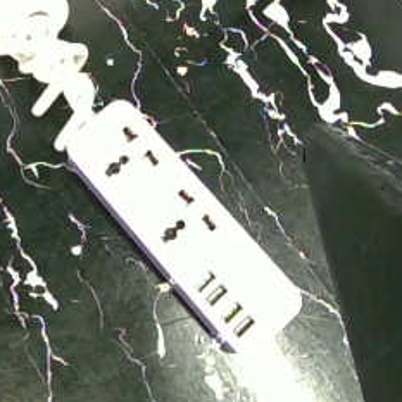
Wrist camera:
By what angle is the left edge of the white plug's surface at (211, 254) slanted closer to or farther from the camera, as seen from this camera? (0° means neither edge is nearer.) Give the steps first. Normal (right, down, forward): (0.11, -0.10, -0.99)
Result: 7 degrees closer.
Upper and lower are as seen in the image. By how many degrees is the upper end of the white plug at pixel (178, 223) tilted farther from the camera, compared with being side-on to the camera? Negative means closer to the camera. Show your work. Ends: upper (90, 119); lower (275, 337)
Axis, lower to upper (right, down, forward): (-0.66, -0.75, -0.01)
Result: -1
